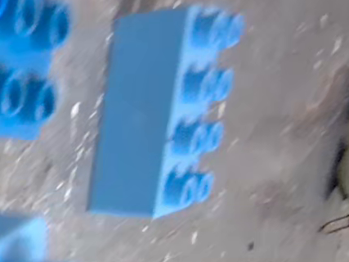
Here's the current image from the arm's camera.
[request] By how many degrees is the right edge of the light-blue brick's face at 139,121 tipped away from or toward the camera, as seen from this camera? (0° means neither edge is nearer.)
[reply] 18° toward
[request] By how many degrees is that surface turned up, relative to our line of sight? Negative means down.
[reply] -2
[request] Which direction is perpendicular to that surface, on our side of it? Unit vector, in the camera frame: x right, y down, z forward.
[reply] (-0.28, 0.04, -0.96)
